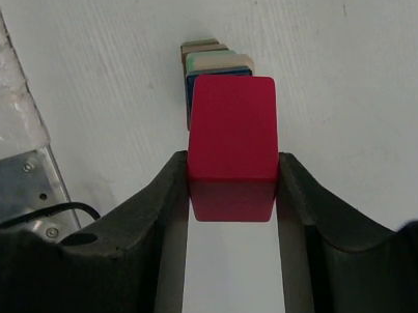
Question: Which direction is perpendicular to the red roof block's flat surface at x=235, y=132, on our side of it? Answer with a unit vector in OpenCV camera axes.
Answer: (-0.03, -0.37, -0.93)

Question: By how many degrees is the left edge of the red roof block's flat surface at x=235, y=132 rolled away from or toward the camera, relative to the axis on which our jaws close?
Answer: Toward by 2°.

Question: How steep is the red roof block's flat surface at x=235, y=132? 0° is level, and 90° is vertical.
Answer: 42°.

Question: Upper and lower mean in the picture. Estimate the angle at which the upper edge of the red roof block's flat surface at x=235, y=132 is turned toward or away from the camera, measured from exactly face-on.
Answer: Away by 25°.

